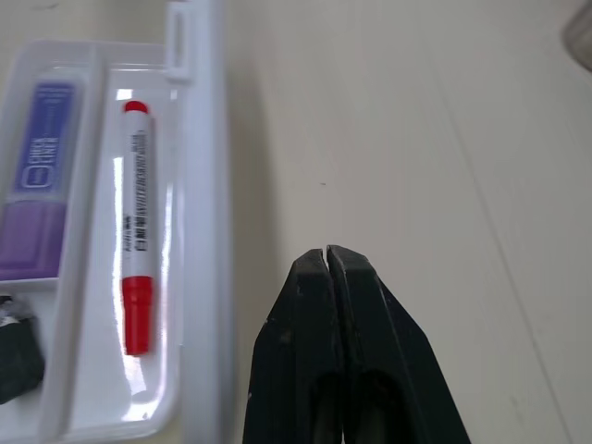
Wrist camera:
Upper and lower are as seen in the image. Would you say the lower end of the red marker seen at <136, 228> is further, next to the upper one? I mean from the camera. no
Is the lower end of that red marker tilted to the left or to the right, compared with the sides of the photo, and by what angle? 0°
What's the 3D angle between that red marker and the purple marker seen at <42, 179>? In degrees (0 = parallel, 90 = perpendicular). 3°
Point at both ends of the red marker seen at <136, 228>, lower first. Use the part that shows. <138, 355> and <136, 101>
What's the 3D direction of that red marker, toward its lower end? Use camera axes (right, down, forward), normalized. [0.15, 0.93, -0.34]
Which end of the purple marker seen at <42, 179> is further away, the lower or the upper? upper
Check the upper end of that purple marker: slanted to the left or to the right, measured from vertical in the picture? right
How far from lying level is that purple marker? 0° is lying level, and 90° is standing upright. 1°
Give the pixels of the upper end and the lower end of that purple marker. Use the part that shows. <59, 78> and <26, 280>
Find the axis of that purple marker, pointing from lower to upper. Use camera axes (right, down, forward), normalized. [-0.13, -0.91, 0.39]
